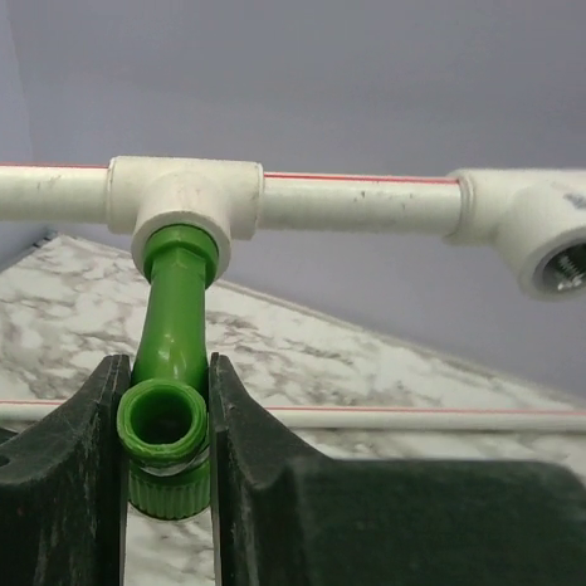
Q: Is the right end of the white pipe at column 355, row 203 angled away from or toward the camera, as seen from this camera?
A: Away
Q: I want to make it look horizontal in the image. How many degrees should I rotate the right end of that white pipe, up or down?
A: Turn it 3 deg up
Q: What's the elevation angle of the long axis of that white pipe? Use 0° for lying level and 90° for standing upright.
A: 1 deg
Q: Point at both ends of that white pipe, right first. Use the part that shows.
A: column 461, row 209 and column 260, row 198
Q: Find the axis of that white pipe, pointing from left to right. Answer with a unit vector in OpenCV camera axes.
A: x=0.97, y=0.05, z=0.22
